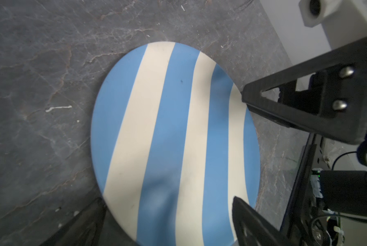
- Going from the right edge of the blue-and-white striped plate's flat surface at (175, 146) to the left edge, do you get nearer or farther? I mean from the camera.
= Nearer
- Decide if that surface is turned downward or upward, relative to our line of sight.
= Up
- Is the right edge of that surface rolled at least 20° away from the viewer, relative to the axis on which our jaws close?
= Yes
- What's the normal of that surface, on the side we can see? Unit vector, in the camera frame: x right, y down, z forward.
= x=0.58, y=-0.26, z=-0.77
